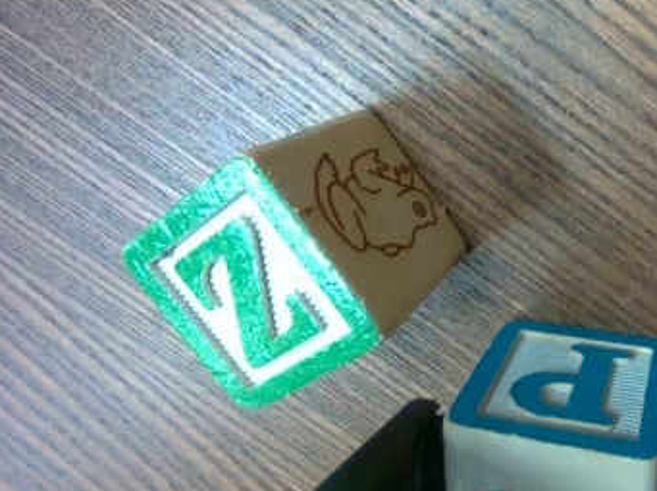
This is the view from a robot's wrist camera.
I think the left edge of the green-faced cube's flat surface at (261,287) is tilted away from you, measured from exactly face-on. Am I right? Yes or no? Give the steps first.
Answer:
Normal (right, down, forward): (-0.54, 0.38, -0.75)
Result: Yes
